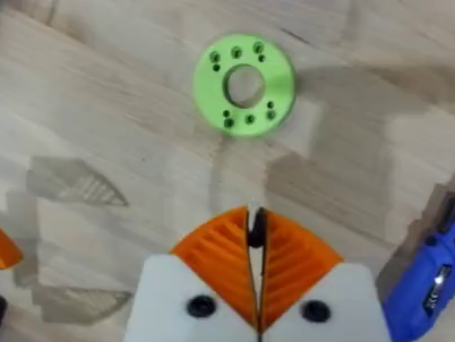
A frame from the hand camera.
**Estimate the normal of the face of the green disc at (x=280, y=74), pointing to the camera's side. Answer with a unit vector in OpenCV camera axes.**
[-0.14, 0.15, -0.98]

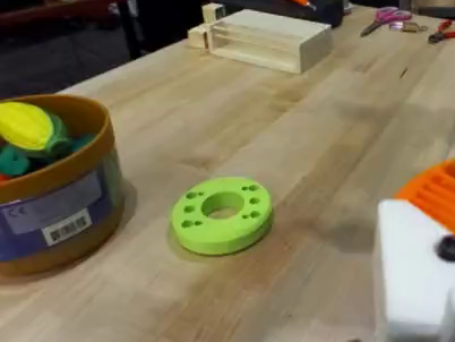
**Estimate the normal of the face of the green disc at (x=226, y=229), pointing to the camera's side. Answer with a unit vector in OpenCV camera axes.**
[-0.13, -0.80, -0.59]

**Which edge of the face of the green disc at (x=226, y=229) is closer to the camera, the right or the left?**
the right edge

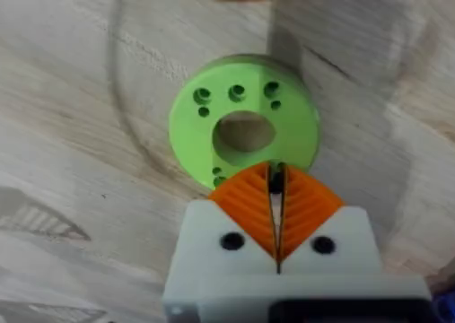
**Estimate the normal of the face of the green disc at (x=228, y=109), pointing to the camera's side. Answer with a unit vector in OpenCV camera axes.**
[-0.13, 0.52, -0.85]

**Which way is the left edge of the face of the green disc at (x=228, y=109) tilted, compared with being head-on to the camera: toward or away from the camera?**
away from the camera

